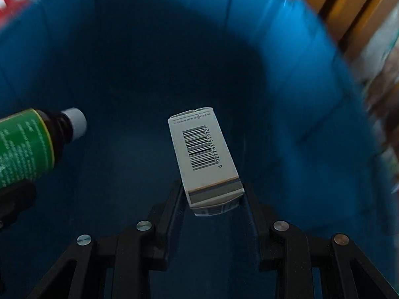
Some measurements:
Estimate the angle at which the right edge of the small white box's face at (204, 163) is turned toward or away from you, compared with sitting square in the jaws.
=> 0°
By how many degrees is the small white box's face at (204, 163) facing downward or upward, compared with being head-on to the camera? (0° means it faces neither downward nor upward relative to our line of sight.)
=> 23° up
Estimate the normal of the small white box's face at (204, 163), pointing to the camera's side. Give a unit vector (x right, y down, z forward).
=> [-0.05, -0.46, -0.89]
